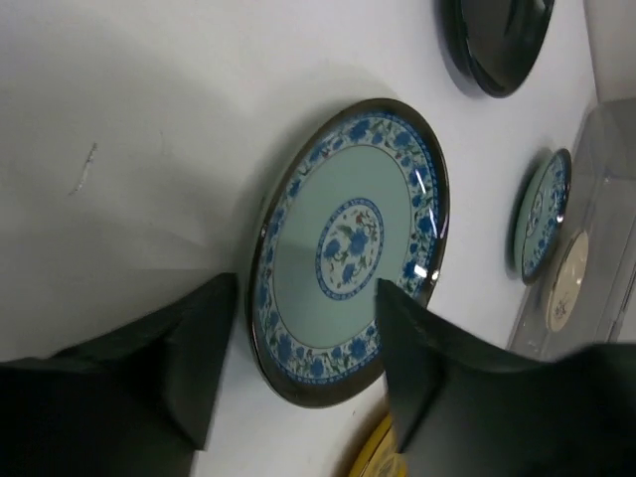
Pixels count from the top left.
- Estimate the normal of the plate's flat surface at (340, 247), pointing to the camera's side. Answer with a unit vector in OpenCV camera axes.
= x=0.72, y=0.25, z=-0.64
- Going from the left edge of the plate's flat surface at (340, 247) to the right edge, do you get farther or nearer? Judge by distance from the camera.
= farther
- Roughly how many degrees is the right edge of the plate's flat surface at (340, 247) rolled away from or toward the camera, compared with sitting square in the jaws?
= 47° away from the camera
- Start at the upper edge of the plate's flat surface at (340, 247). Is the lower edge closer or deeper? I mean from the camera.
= deeper
